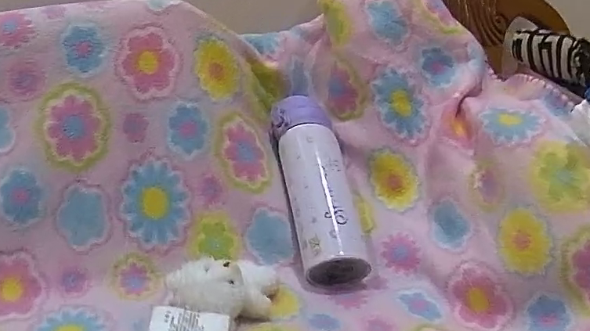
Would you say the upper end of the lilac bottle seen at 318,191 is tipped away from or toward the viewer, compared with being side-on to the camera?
Away
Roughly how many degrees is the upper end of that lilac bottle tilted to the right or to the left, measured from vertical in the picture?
14° left
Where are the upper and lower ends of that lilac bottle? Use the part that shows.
290,96 and 339,288
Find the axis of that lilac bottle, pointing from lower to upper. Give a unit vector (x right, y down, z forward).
x=-0.18, y=-0.81, z=0.57
